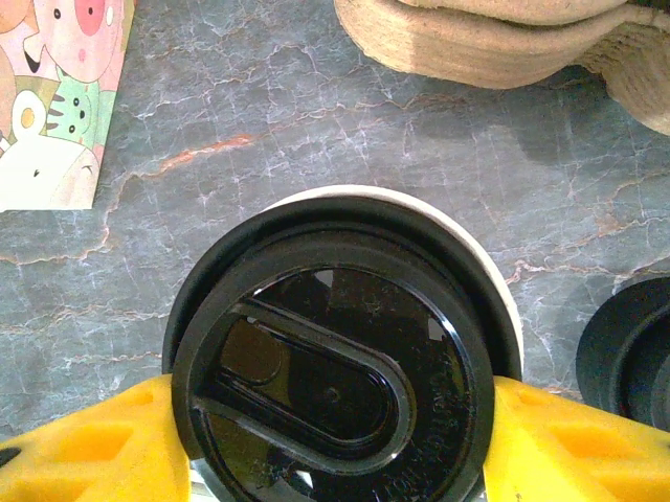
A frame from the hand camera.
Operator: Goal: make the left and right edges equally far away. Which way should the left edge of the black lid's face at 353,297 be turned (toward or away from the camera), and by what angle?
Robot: 0 deg
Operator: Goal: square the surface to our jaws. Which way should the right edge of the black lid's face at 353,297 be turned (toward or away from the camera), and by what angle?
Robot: turn it 2 deg away from the camera
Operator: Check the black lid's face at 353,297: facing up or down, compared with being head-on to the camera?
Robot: down
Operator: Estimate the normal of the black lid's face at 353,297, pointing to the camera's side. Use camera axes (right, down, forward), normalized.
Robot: [-0.04, 0.13, -0.99]
